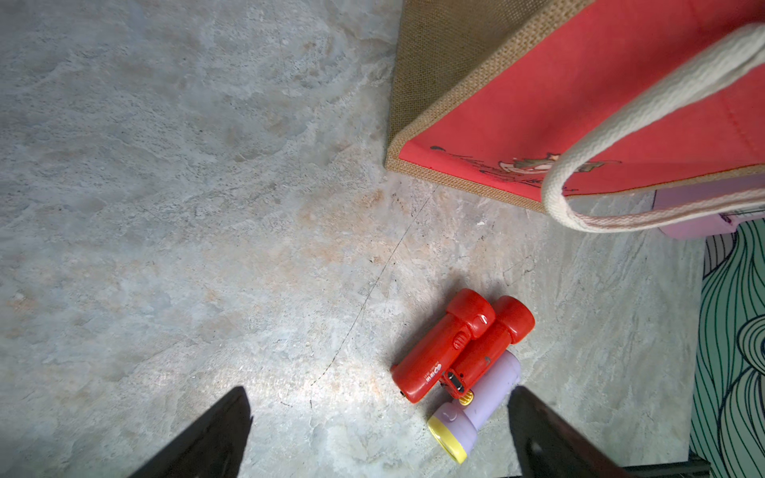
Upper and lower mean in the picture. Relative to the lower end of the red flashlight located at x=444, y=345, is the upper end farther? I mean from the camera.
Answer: yep
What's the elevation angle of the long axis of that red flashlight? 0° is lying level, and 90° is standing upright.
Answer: 3 deg
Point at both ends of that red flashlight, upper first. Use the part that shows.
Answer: x=484, y=298 and x=401, y=392
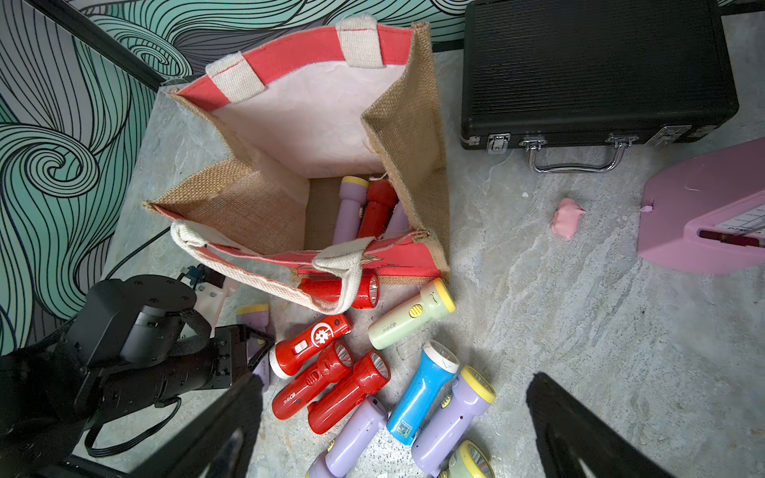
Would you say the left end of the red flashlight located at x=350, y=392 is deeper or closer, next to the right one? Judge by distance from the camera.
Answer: deeper
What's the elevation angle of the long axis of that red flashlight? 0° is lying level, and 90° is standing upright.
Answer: 5 deg
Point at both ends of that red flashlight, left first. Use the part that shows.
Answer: x=310, y=428 and x=384, y=361
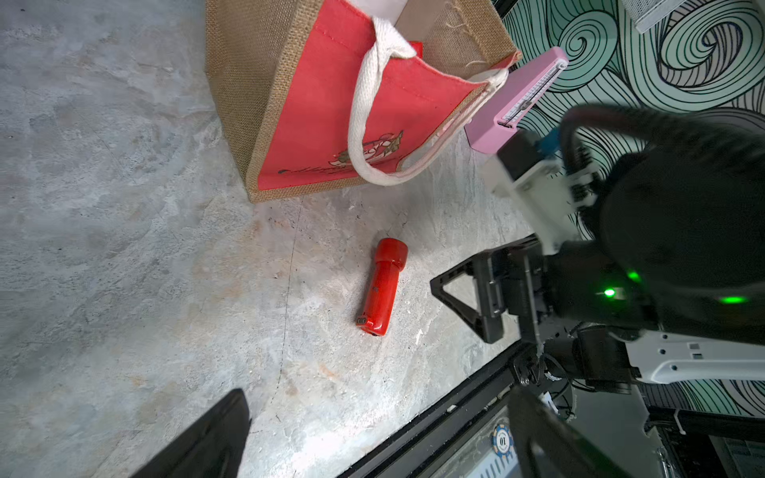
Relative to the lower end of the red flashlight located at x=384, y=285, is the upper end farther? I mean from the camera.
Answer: yep
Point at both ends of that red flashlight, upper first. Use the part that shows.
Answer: x=395, y=239 and x=372, y=334
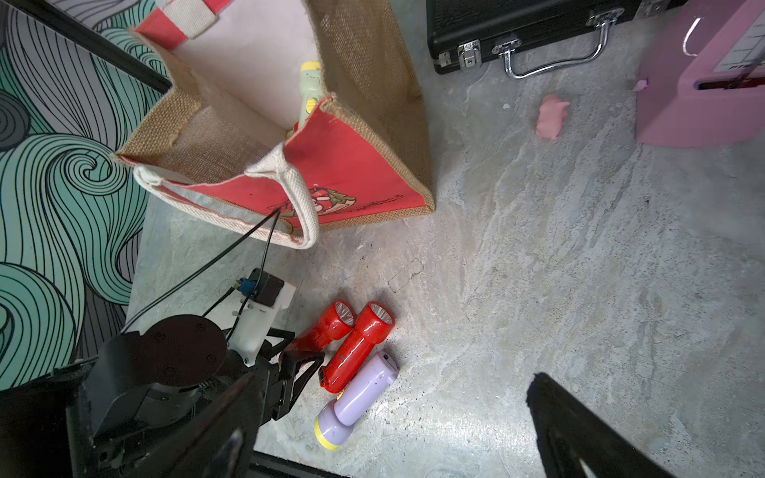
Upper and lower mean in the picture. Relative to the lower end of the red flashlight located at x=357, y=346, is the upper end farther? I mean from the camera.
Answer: nope
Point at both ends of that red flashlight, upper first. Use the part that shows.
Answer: x=385, y=308 and x=325, y=389
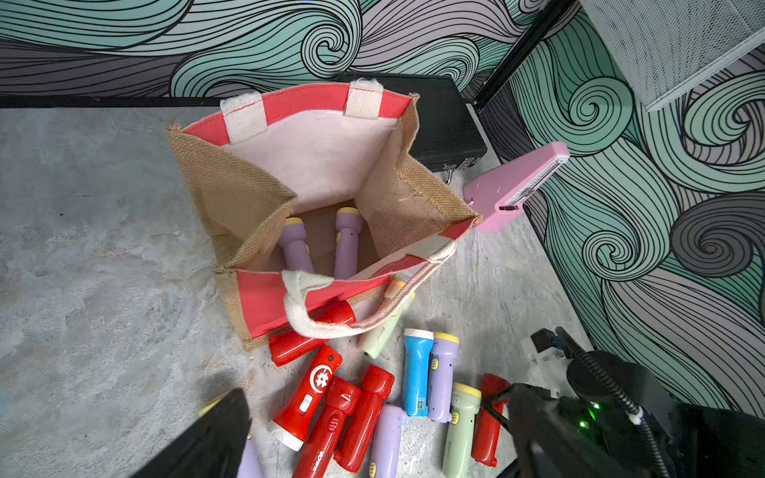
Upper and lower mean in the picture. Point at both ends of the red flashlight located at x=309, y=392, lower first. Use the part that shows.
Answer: x=282, y=442 and x=333, y=349
